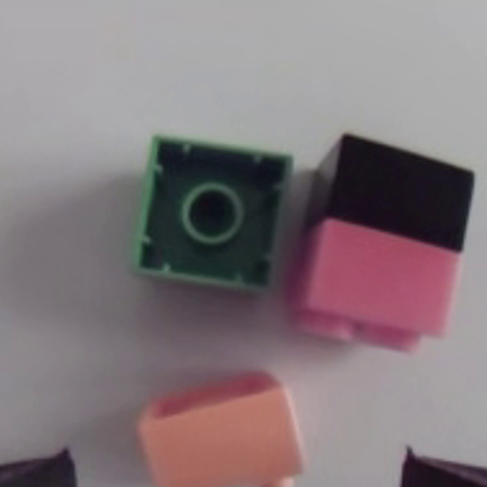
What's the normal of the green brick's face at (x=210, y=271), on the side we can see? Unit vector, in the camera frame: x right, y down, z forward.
(-0.03, -0.10, -0.99)
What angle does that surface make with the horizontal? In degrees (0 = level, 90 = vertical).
6 deg
